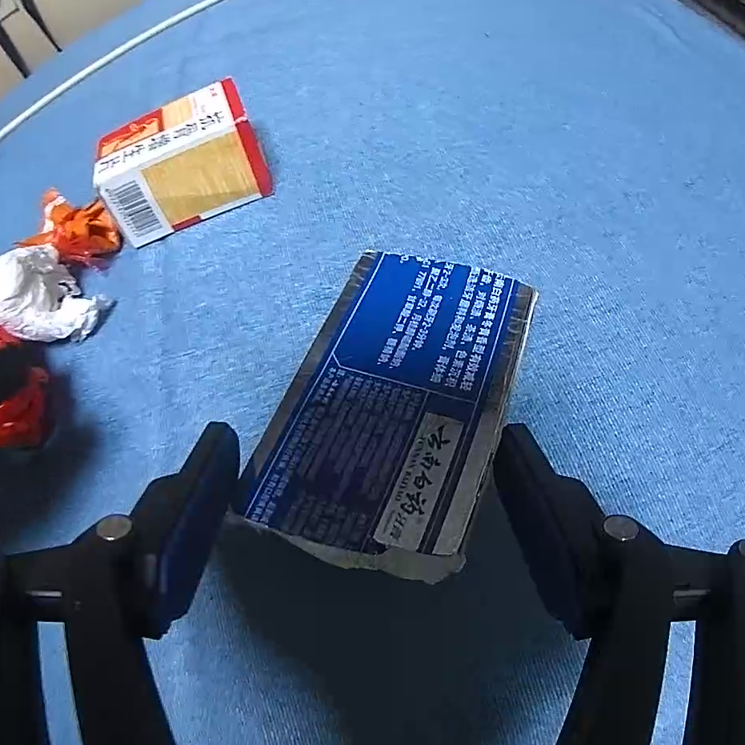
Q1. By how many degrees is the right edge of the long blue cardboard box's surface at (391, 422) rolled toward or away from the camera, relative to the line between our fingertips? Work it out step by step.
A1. Normal (right, down, forward): [-0.07, -0.53, -0.84]
Line between the fingertips: [1.00, 0.00, 0.03]
Result: toward the camera by 6 deg

